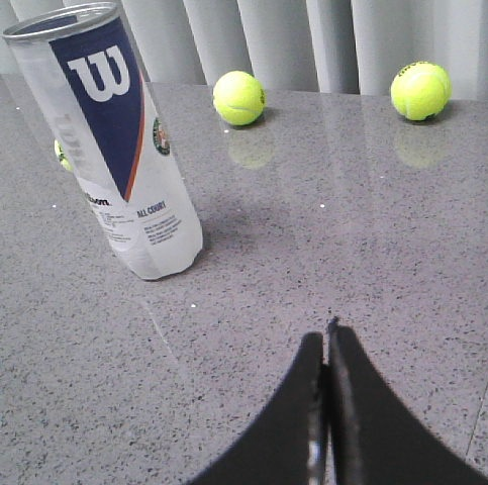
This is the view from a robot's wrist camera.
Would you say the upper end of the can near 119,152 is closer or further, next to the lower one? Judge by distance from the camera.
closer
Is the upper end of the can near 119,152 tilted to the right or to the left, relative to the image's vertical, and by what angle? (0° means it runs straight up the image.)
left by 25°
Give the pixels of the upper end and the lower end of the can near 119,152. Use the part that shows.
53,10 and 175,273
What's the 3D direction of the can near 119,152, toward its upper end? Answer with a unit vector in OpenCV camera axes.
x=-0.23, y=-0.74, z=-0.63
